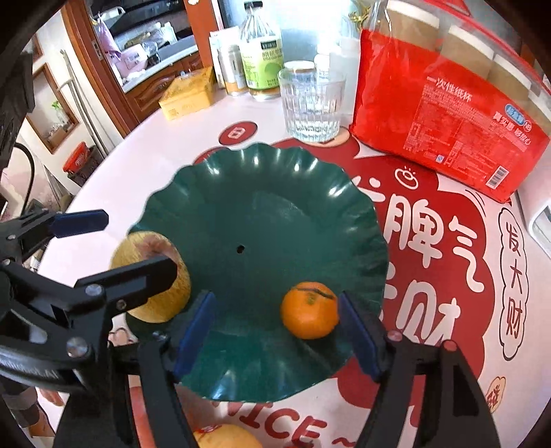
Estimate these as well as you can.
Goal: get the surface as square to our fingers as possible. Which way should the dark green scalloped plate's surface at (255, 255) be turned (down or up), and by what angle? Turn it down by 41°.
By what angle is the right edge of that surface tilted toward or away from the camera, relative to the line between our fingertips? Toward by 7°.
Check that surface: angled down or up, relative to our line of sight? Up.
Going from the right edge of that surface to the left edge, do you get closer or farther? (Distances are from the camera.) Farther.
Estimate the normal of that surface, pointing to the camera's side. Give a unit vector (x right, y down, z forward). [-0.12, -0.50, -0.86]
